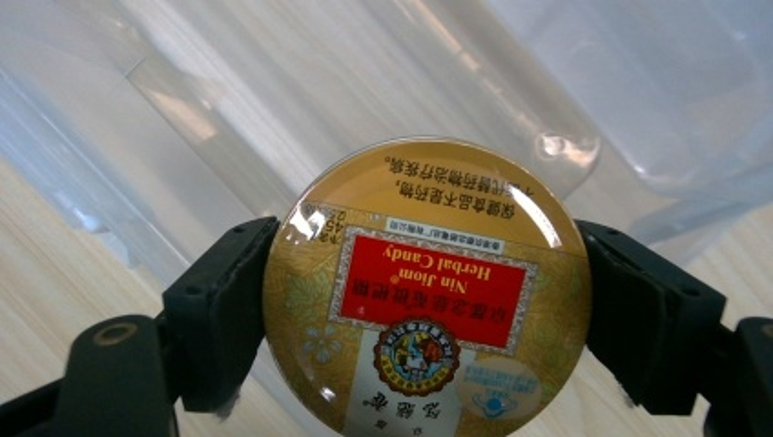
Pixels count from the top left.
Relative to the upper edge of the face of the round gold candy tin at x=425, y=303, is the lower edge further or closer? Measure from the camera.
Further
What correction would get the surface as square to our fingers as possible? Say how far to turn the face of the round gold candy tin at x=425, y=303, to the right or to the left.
0 degrees
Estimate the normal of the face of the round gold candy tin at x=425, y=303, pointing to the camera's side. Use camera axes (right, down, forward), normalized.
(0.00, 0.13, -0.99)
